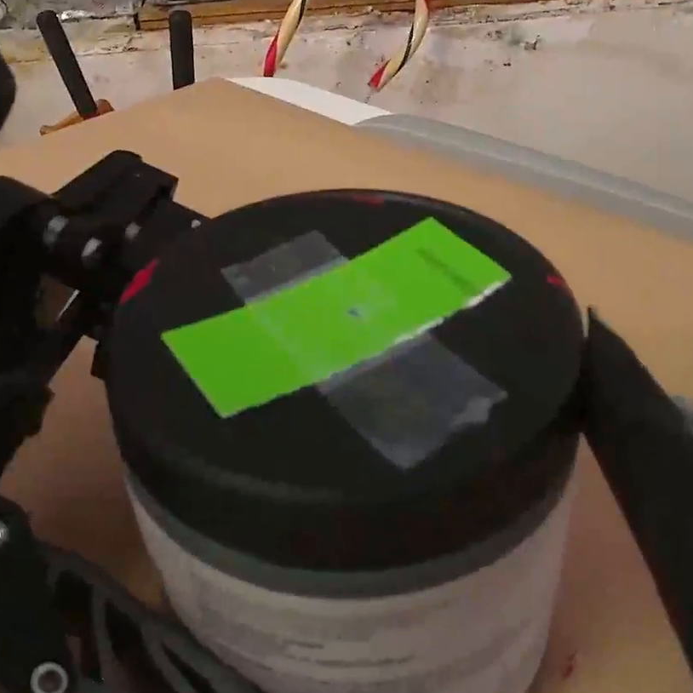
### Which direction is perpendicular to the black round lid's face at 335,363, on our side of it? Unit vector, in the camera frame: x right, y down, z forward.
[-0.06, -0.69, -0.72]

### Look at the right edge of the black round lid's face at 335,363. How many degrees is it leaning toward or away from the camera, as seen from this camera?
5 degrees toward

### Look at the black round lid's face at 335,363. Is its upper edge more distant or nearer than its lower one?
More distant

